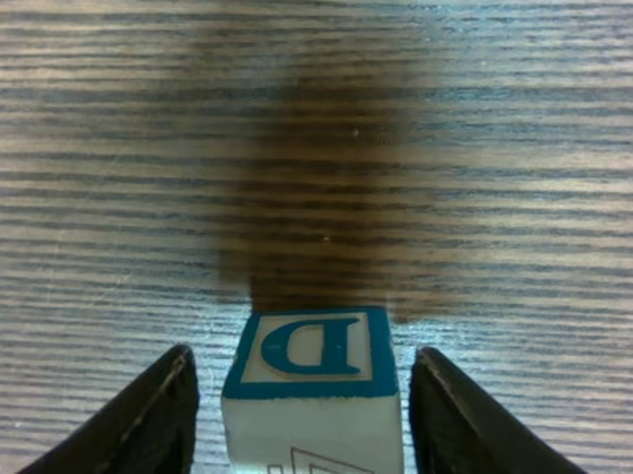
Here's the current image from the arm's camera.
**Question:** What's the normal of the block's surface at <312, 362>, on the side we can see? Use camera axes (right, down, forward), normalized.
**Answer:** (-0.08, -0.94, -0.34)

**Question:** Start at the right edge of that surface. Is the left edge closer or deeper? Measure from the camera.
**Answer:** Deeper

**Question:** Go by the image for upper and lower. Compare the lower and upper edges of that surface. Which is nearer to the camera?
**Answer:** The lower edge

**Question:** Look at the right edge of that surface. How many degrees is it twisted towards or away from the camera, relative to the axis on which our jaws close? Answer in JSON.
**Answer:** {"direction": "towards", "degrees": 5}

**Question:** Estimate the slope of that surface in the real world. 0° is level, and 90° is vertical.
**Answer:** 90°

